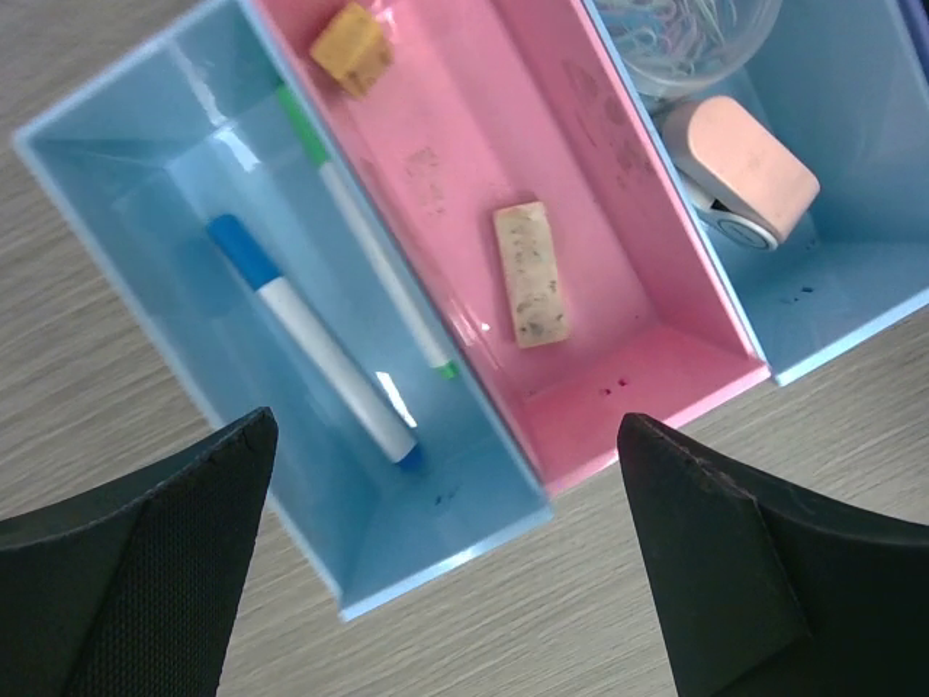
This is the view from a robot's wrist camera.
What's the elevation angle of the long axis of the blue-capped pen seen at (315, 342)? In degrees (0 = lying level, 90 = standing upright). 2 degrees.
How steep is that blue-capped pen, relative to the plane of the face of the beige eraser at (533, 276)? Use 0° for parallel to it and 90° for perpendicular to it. 2 degrees.
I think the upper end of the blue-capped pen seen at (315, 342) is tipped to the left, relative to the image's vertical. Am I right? Yes.
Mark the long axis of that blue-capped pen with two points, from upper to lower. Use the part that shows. (215, 218) and (408, 455)
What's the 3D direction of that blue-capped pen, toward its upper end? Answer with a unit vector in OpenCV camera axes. x=-0.59, y=-0.78, z=-0.21
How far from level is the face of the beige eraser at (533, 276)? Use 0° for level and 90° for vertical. 2 degrees.
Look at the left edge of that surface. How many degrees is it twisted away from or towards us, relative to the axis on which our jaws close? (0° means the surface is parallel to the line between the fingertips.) Away from us by 1 degree.
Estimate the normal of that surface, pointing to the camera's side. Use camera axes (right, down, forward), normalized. x=-0.01, y=0.22, z=-0.98
